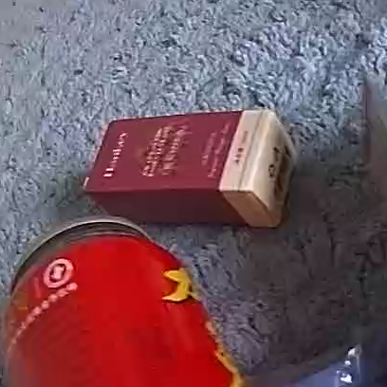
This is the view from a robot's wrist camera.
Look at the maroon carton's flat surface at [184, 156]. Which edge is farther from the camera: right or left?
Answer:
left
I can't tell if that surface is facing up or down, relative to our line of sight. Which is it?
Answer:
up
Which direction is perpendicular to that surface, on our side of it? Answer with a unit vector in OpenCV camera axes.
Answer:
(-0.45, -0.46, -0.76)
